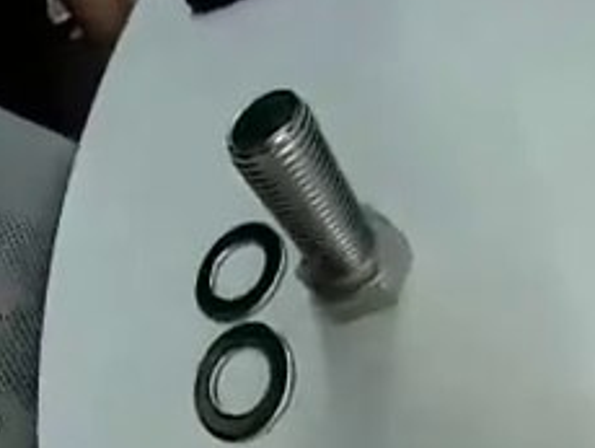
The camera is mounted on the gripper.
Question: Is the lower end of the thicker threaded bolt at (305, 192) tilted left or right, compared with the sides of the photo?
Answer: right

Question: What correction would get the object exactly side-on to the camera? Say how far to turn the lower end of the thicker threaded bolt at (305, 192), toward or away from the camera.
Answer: turn it toward the camera by 45°

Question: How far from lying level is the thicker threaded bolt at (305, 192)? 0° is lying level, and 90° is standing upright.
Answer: 87°

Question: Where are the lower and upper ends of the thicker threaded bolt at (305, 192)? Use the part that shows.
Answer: (358, 284) and (255, 100)

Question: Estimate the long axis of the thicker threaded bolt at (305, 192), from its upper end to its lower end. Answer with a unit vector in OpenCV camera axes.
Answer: x=0.39, y=0.59, z=0.71

